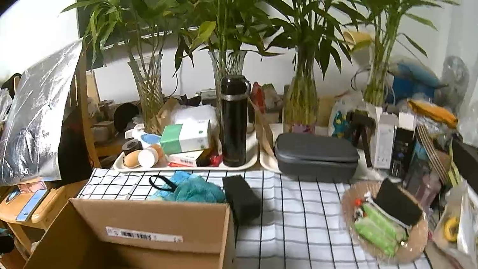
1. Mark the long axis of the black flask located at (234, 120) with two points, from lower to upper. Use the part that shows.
(233, 167) and (235, 74)
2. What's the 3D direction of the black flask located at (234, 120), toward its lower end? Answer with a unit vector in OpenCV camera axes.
[-0.02, 0.90, 0.45]
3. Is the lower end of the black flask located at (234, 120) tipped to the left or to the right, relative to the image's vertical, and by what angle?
to the left by 1°
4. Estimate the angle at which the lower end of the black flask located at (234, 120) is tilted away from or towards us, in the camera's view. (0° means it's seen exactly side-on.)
away from us by 24°
